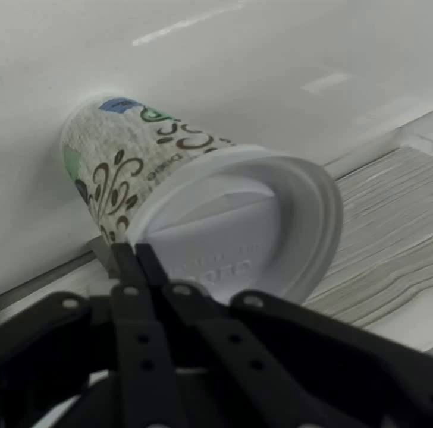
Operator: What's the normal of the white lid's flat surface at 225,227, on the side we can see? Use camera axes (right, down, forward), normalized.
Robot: [0.55, 0.45, -0.70]
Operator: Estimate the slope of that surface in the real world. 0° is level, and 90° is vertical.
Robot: 9°.
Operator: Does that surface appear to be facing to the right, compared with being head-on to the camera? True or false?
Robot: True.
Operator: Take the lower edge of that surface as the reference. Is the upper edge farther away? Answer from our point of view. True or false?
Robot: False.
